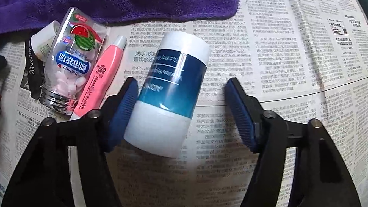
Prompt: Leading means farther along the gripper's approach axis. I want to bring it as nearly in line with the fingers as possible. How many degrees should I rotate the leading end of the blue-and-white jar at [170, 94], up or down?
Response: Turn it down by 49 degrees

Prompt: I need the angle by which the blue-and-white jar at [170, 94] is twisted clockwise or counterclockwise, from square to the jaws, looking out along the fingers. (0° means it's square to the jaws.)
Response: Clockwise by 23 degrees

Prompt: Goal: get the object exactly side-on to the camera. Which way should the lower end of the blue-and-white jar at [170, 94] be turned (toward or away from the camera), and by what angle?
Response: Turn it away from the camera by 6 degrees

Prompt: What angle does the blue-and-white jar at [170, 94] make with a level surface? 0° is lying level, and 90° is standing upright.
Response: 2 degrees

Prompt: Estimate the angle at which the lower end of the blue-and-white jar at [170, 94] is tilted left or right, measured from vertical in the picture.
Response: Left by 19 degrees

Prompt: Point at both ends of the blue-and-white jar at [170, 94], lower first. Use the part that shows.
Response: [150, 153] and [190, 33]

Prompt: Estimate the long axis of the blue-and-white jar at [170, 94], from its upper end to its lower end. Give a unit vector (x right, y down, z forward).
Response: (-0.30, 0.95, -0.07)

